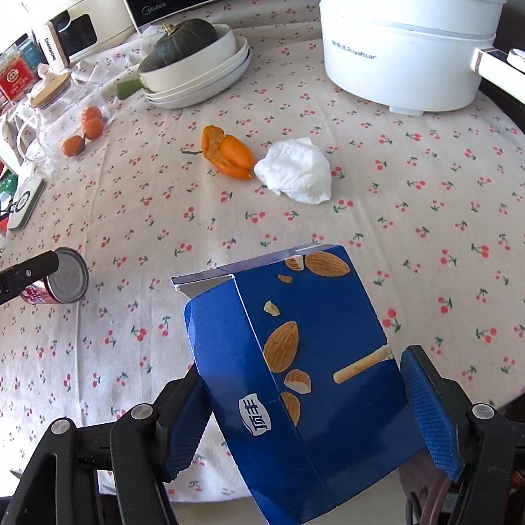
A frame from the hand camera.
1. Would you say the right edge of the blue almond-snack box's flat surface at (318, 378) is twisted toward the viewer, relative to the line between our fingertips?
No.
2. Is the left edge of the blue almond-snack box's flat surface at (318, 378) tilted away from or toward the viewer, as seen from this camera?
Toward.
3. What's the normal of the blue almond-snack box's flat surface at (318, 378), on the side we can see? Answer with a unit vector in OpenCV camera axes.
[0.15, -0.34, -0.93]
